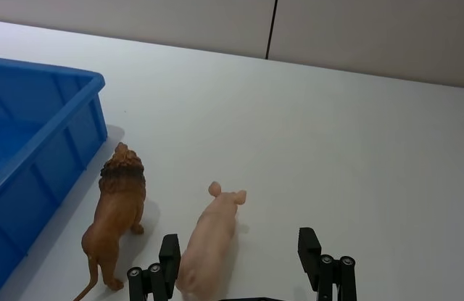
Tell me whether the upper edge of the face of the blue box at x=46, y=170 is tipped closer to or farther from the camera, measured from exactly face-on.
Closer.
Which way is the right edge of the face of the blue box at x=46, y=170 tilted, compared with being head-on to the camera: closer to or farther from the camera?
Farther.
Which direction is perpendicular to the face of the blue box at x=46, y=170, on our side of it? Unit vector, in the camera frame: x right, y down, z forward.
(0.98, 0.20, 0.04)
